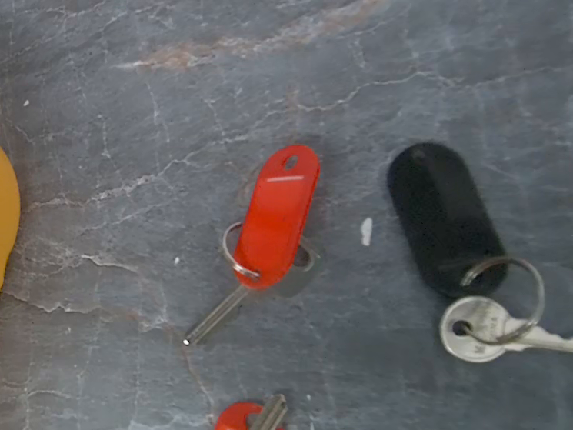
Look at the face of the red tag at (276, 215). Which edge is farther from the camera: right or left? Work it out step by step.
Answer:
Normal (right, down, forward): x=-0.46, y=-0.46, z=-0.76
Result: left
